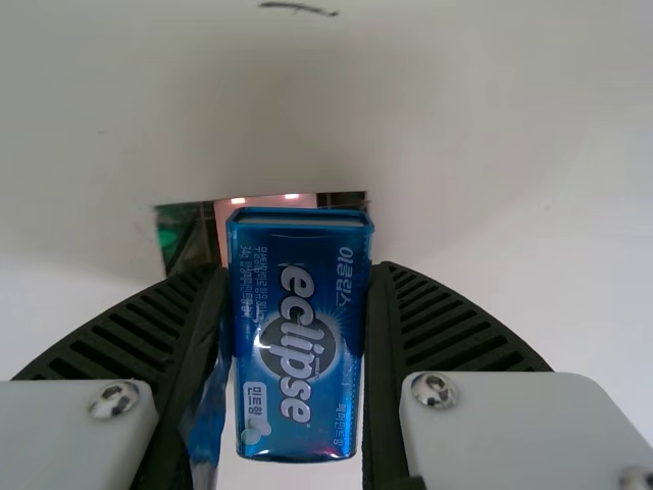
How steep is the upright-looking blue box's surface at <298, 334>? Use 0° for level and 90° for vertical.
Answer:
9 degrees
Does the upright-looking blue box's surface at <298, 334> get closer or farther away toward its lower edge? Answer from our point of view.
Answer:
farther away
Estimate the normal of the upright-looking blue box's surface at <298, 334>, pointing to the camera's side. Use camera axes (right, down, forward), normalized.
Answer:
(0.01, 0.24, -0.97)
